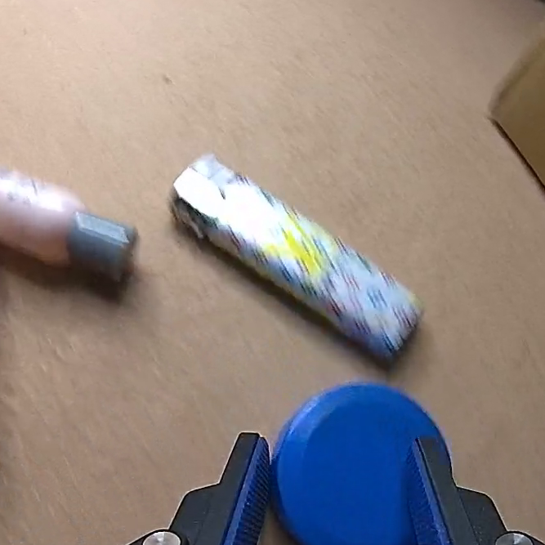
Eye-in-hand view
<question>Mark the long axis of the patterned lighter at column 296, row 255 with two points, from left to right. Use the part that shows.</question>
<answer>column 178, row 174 and column 412, row 337</answer>
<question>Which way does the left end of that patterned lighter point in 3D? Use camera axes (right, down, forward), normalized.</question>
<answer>(-0.80, -0.57, 0.17)</answer>
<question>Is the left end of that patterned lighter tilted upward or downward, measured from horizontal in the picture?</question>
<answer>upward</answer>
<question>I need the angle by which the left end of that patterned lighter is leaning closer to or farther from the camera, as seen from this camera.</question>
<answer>farther from the camera by 10 deg</answer>
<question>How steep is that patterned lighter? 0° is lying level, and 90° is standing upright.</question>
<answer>1 deg</answer>
